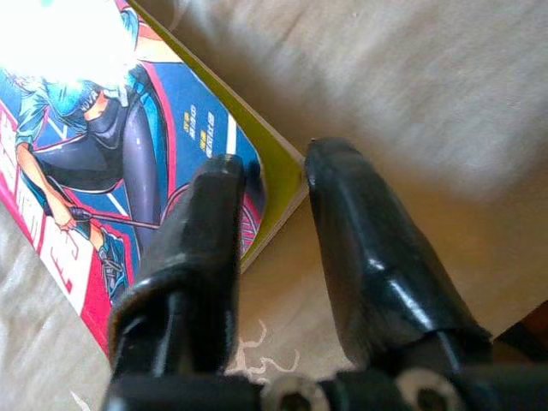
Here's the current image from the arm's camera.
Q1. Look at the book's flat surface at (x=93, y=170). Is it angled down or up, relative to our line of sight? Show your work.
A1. Normal (right, down, forward): (-0.46, 0.24, -0.86)
Result: Down

